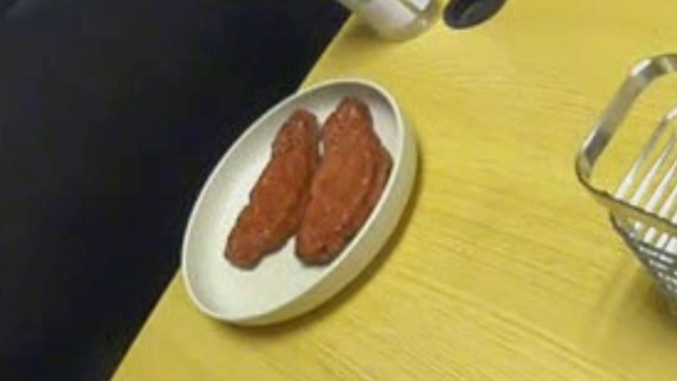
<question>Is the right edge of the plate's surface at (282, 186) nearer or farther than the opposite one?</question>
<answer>nearer</answer>
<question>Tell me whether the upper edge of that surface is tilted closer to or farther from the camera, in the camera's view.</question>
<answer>farther</answer>
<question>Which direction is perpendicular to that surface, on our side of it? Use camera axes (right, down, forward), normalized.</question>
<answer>[-0.67, -0.49, -0.55]</answer>
